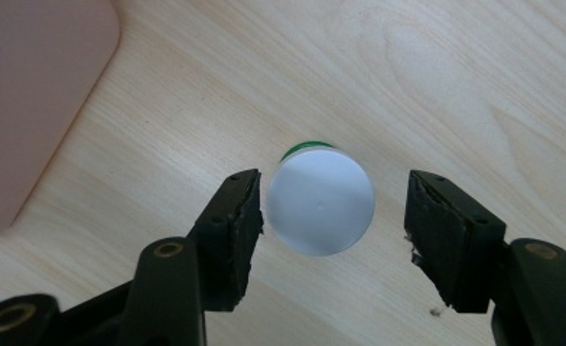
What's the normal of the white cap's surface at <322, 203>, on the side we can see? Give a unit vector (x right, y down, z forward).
[-0.05, 0.16, -0.99]
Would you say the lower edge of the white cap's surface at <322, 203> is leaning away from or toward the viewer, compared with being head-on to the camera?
away
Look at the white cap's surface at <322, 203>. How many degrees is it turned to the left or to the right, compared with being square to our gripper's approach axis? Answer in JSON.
{"direction": "right", "degrees": 1}
